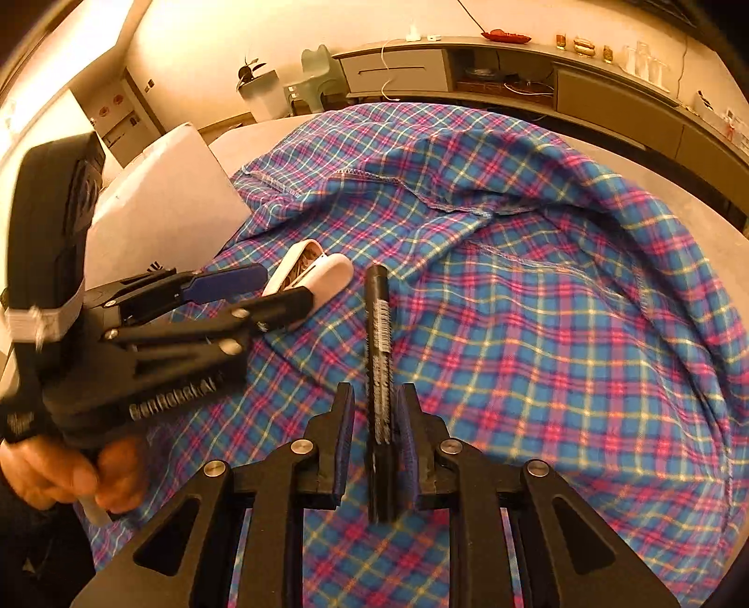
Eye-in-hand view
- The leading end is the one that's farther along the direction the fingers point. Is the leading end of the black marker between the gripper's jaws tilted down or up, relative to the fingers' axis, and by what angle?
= up by 46°
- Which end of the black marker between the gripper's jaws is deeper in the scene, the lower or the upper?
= the upper end
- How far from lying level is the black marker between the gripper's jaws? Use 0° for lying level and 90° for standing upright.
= 2°
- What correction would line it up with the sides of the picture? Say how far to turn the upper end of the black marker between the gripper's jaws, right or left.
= turn it right by 1°
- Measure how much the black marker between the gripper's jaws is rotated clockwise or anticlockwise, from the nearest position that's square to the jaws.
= anticlockwise by 1°
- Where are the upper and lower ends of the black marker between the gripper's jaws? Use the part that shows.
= column 376, row 264 and column 382, row 522
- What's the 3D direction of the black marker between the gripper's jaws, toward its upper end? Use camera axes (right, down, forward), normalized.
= (-0.02, -0.85, 0.52)
